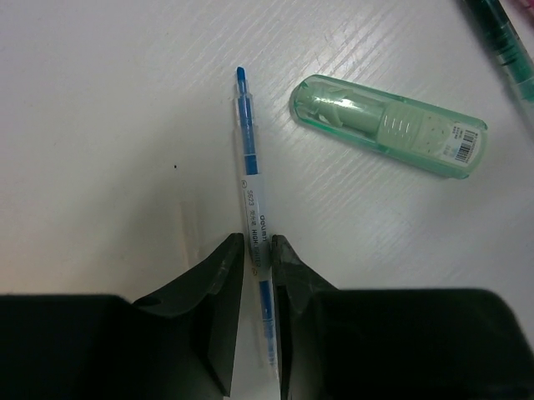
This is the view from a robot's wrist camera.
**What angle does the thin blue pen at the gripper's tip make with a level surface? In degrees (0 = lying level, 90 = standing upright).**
0 degrees

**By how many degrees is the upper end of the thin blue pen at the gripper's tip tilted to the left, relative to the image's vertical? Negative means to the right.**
7

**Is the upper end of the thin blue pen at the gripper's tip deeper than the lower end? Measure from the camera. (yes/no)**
No

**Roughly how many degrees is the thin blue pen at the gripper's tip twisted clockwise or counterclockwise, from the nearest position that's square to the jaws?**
CCW by 7 degrees

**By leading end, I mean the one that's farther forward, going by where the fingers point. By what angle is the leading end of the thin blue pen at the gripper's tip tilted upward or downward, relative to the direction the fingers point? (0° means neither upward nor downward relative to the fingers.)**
Up by 50 degrees

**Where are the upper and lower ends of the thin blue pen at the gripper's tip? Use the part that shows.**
(239, 67) and (274, 371)

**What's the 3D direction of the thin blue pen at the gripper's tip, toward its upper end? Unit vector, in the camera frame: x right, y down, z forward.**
(-0.11, -0.98, -0.18)

